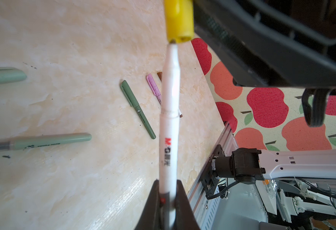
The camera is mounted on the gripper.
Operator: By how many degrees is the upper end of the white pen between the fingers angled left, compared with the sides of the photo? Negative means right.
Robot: -2
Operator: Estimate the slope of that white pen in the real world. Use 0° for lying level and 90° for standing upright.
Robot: 26 degrees
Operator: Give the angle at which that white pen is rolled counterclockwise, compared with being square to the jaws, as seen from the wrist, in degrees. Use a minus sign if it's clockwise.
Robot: -2
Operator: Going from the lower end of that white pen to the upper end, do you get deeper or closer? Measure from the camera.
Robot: closer
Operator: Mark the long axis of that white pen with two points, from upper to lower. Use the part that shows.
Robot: (x=172, y=42) and (x=166, y=229)
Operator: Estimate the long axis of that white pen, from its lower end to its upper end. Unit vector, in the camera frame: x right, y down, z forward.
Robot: x=0.03, y=-0.97, z=-0.26
